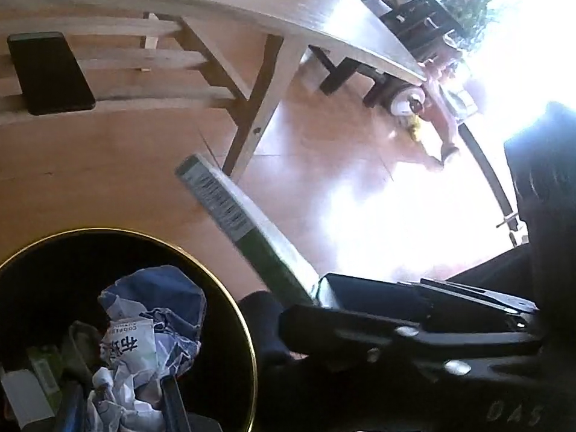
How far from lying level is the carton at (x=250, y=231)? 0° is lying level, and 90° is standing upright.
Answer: 3°
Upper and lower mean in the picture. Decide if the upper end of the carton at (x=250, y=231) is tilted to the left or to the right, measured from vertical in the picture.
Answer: to the left
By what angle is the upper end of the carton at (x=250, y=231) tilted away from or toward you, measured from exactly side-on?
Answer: away from me by 4°
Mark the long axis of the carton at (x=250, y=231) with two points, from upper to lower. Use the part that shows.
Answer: (x=186, y=158) and (x=307, y=308)
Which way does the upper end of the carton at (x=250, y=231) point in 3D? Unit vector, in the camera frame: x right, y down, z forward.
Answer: (-0.63, -0.77, 0.03)
